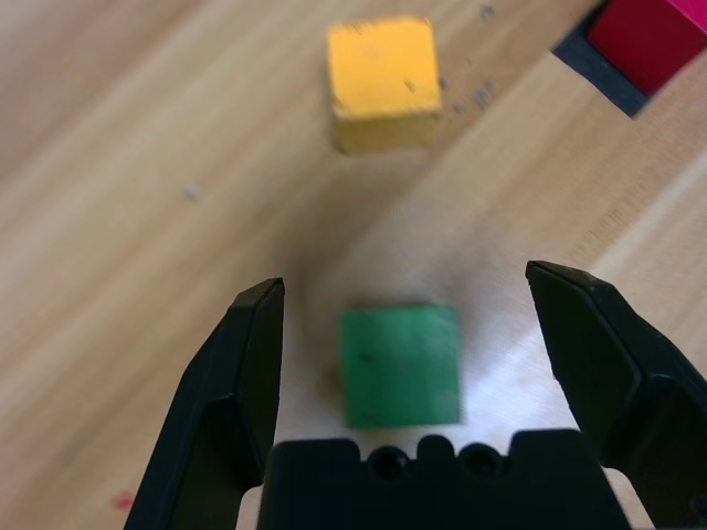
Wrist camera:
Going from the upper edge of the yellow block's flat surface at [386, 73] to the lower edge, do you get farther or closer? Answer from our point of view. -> closer
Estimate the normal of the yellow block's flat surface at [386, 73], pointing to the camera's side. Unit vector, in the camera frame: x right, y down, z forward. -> (-0.03, -0.12, -0.99)
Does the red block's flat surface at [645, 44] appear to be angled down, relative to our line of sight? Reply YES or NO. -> YES
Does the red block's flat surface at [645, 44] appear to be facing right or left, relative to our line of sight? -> left
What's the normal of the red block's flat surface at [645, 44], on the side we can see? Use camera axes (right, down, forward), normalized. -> (-0.73, 0.68, -0.06)
